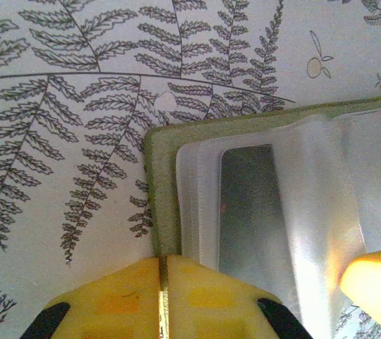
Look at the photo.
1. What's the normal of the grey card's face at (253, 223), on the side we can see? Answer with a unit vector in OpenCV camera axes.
x=0.53, y=0.16, z=-0.83
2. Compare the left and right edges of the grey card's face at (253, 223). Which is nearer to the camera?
The left edge.
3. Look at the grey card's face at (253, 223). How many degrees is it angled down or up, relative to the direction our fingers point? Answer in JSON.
{"direction": "up", "degrees": 15}
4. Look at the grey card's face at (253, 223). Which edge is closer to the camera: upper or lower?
The upper edge.
